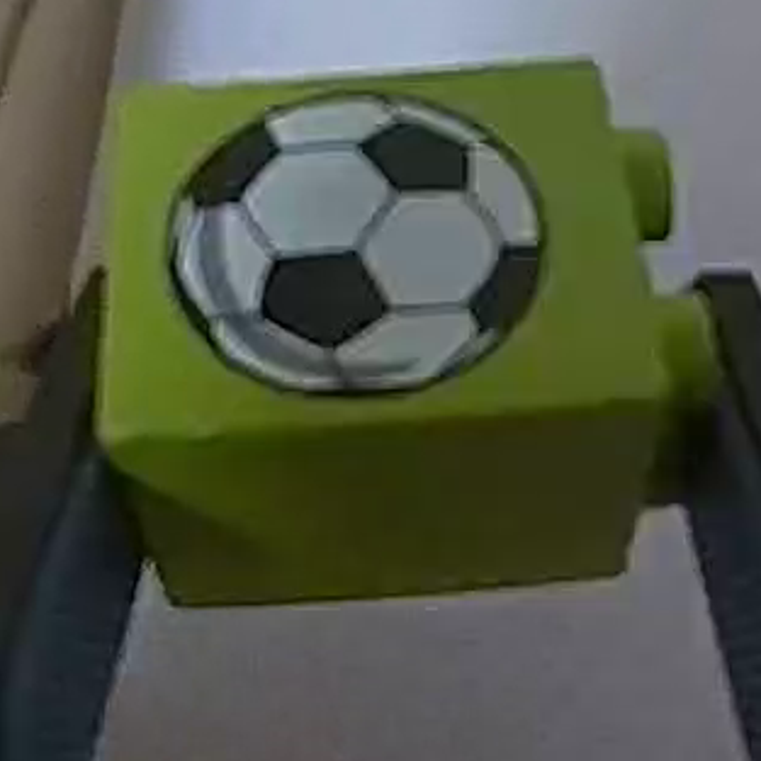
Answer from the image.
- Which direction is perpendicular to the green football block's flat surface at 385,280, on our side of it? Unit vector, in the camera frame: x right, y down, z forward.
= (-0.04, -0.47, -0.88)
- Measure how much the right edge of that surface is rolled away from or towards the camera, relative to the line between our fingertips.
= Towards the camera by 2°.
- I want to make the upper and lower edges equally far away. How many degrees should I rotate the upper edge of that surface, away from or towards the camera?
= Turn it towards the camera by 32°.
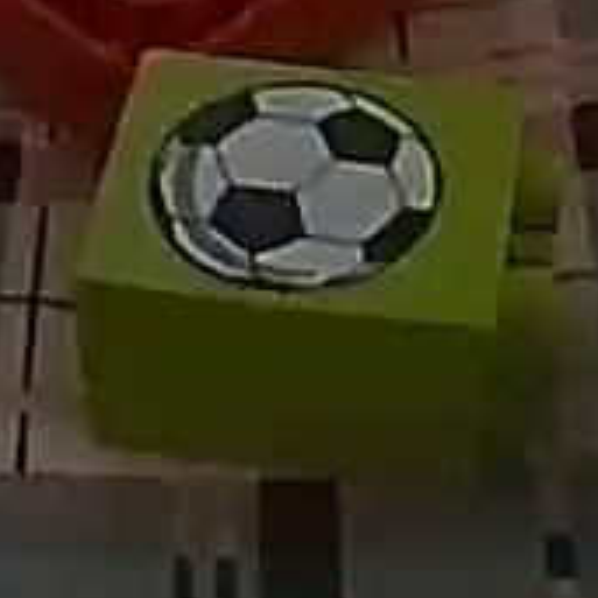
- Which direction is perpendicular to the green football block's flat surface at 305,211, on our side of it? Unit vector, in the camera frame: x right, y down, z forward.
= (0.01, -0.56, -0.83)
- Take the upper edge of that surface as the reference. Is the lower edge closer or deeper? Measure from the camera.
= Closer.
